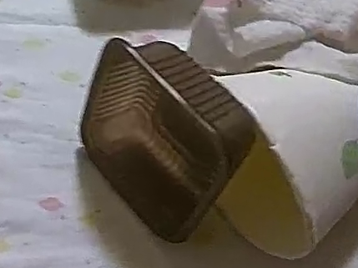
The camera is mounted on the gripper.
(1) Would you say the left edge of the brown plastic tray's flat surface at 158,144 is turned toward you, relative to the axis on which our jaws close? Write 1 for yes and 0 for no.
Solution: 0
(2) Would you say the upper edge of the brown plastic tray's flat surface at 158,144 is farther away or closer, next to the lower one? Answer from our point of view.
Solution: Closer
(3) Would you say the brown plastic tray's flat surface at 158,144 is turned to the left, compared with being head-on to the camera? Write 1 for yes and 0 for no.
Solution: 1
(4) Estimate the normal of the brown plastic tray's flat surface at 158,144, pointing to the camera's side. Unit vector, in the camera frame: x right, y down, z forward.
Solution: [-0.65, 0.40, -0.64]
